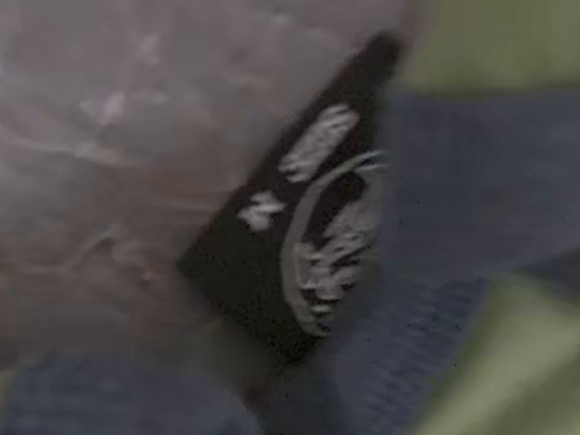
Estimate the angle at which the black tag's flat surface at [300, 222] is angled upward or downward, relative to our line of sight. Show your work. Normal (right, down, forward): x=0.13, y=0.20, z=-0.97
Result: 12 degrees downward
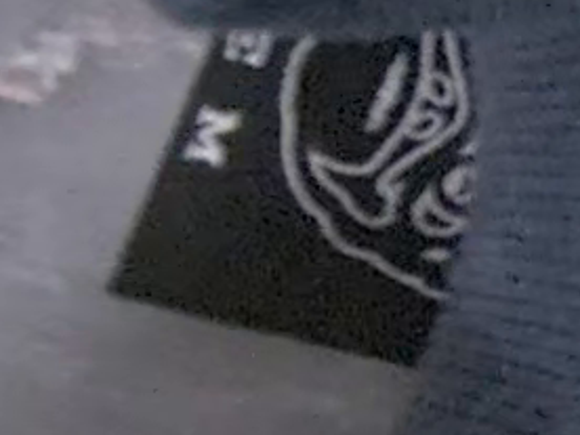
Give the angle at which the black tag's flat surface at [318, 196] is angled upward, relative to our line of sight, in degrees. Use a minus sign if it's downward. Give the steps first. Normal (right, down, forward): x=-0.43, y=-0.07, z=-0.90
Result: 5
